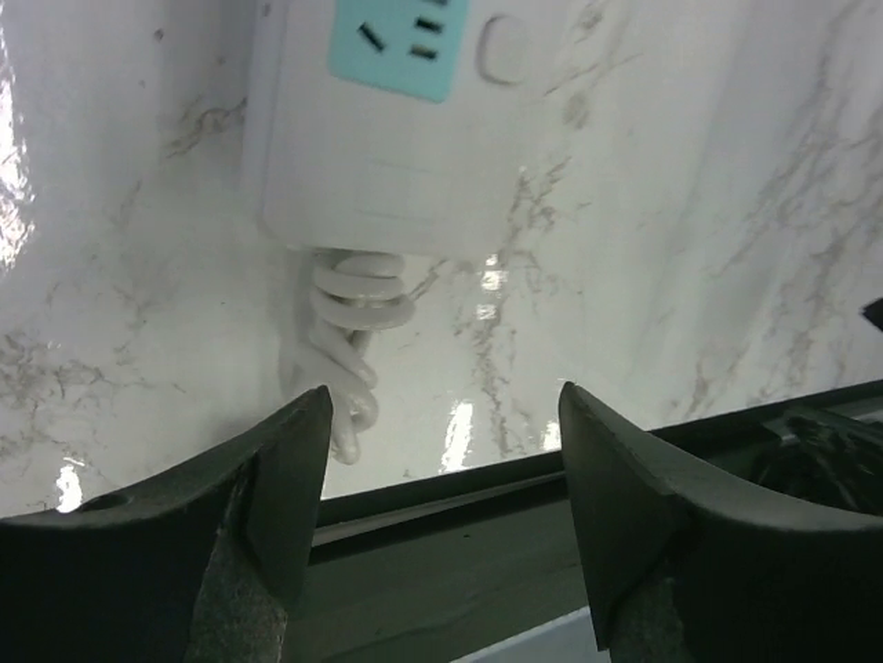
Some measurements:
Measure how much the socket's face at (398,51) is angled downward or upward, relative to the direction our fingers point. 20° up
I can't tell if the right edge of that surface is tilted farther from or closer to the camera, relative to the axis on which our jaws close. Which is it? farther
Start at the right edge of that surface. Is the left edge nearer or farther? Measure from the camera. nearer
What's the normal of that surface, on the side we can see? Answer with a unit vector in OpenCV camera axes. [0.44, 0.44, -0.78]
